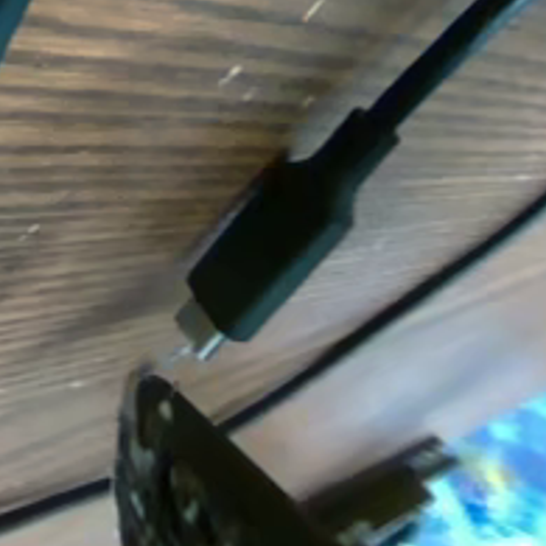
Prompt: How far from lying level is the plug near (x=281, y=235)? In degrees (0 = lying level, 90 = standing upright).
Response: 6 deg

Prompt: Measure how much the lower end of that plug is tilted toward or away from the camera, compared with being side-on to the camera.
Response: 18 deg away

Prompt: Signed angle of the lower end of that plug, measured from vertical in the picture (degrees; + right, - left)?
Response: -40

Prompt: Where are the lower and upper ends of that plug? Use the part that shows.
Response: (x=187, y=348) and (x=377, y=119)

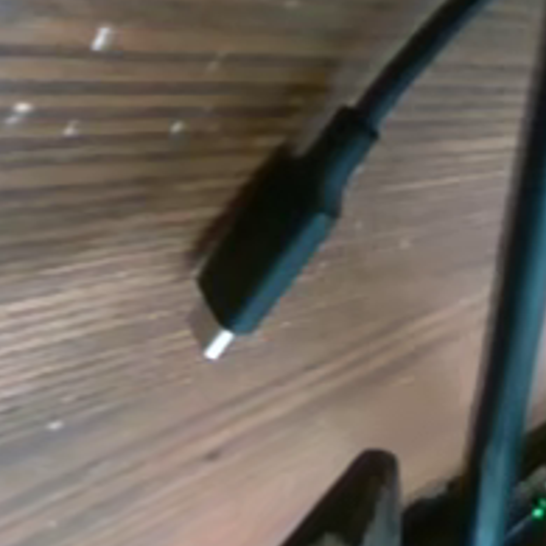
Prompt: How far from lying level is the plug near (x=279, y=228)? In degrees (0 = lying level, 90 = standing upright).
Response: 7 deg

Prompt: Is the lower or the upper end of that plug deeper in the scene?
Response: Lower

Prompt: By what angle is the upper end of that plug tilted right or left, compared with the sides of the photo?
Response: 35 deg right

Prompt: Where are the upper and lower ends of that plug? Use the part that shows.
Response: (x=359, y=113) and (x=194, y=350)

